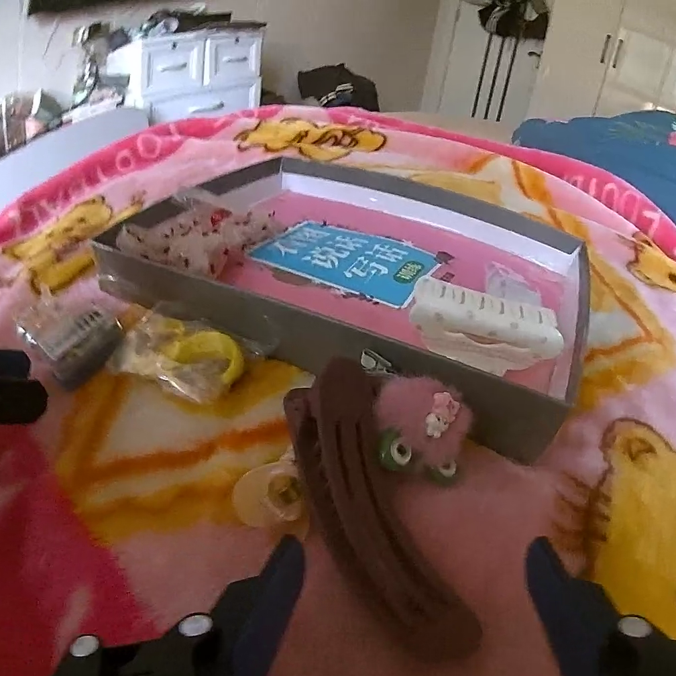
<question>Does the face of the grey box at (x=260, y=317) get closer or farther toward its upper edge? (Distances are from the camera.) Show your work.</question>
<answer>Normal (right, down, forward): (-0.49, 0.52, -0.70)
Result: closer</answer>
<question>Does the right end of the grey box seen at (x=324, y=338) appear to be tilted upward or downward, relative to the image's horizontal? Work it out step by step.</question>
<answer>Ends: right (x=563, y=427); left (x=84, y=269)
Result: downward</answer>
